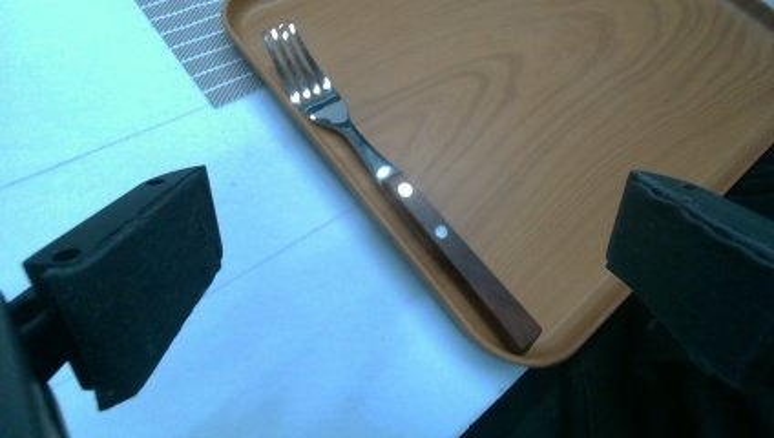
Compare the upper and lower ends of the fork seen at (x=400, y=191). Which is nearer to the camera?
lower

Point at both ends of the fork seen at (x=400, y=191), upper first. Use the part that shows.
(x=262, y=34) and (x=534, y=343)

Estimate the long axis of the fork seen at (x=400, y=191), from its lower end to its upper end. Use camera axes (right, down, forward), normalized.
x=-0.62, y=-0.74, z=0.26

